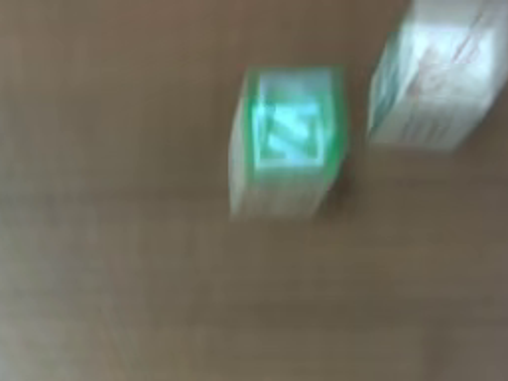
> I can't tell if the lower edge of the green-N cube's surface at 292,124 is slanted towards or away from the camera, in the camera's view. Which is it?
Towards
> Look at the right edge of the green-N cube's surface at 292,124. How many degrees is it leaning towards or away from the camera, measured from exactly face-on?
10° away
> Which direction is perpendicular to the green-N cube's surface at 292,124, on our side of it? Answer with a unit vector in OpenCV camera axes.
[0.11, -0.37, -0.92]
